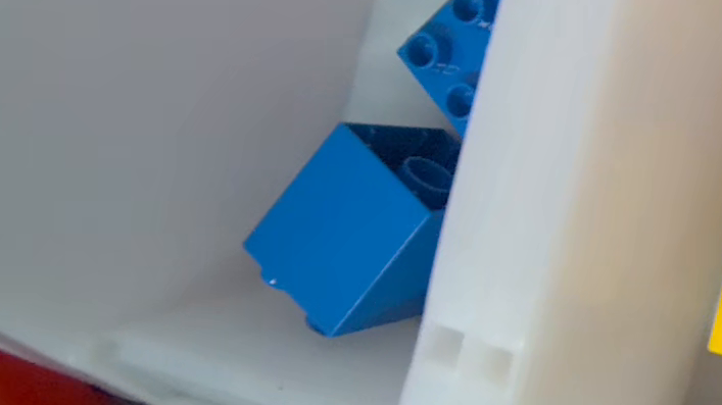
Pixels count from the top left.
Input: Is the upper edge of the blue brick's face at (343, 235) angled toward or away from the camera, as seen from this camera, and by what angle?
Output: toward by 5°
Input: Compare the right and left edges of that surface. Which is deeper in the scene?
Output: left
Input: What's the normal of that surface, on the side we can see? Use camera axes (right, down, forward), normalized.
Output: x=-0.70, y=0.03, z=-0.71
